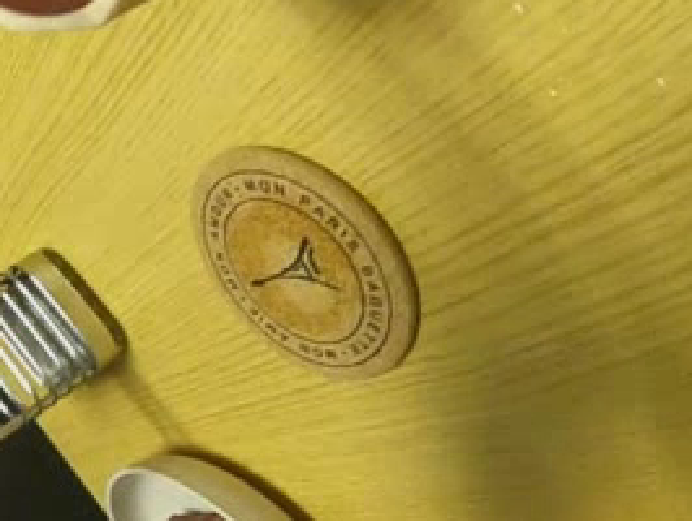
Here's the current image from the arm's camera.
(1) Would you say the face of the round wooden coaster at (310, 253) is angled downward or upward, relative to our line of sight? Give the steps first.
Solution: Normal (right, down, forward): (-0.55, 0.48, -0.68)
Result: down
